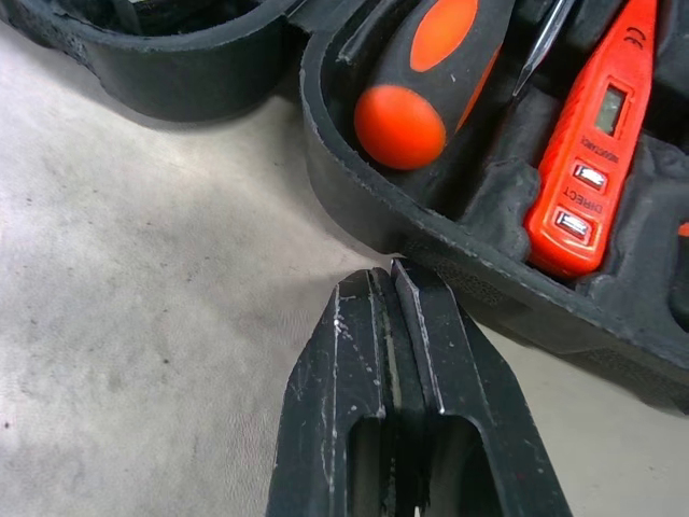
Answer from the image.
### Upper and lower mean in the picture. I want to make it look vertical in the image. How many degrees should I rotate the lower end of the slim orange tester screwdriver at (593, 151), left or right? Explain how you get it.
Ends: lower (554, 275); upper (641, 0)
Result: Turn it right by 18 degrees.

